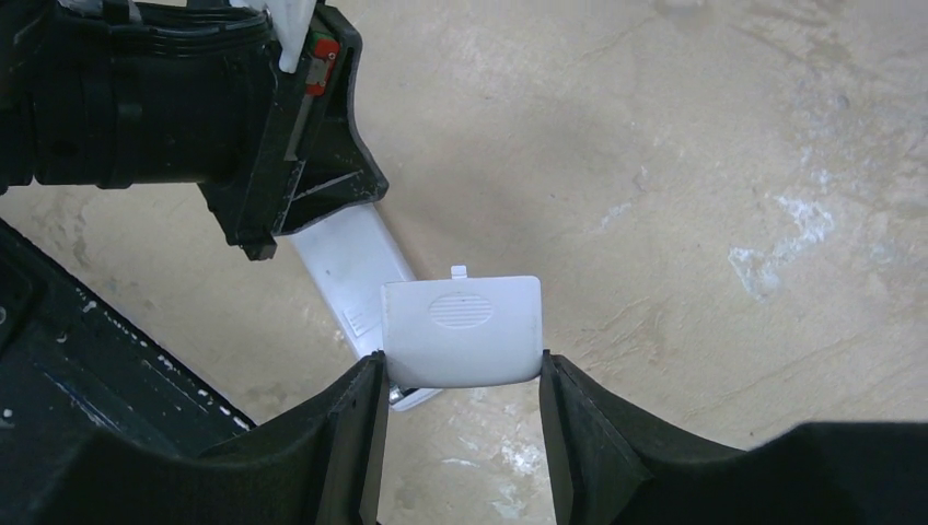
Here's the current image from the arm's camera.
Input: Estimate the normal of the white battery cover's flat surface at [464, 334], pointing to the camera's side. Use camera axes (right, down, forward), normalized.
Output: (-0.06, 0.04, -1.00)
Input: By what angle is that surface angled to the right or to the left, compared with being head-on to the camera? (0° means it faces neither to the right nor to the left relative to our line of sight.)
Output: 3° left.
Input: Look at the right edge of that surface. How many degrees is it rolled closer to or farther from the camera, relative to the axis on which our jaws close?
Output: 3° closer.
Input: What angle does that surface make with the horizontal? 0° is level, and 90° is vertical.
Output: 10°.
